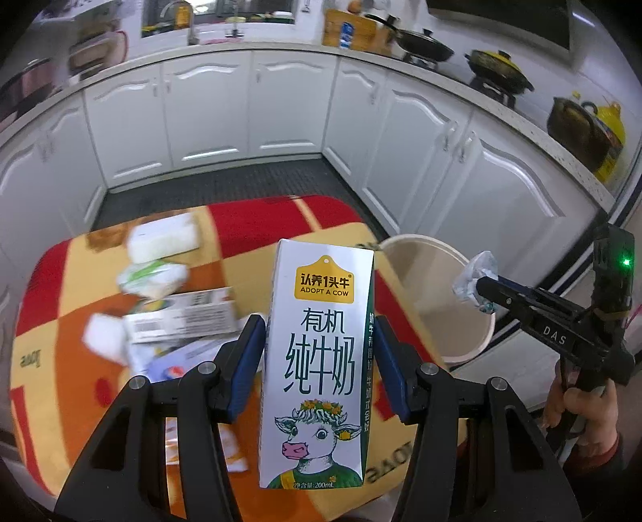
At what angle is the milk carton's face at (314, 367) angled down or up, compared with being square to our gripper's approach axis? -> up by 42°
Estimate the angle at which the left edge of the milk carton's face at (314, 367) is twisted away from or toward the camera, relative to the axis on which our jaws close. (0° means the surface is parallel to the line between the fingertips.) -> toward by 5°
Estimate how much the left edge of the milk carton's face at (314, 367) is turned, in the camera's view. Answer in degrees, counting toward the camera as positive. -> 6
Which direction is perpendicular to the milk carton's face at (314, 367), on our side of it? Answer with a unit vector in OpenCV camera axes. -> (0.12, -0.46, -0.88)
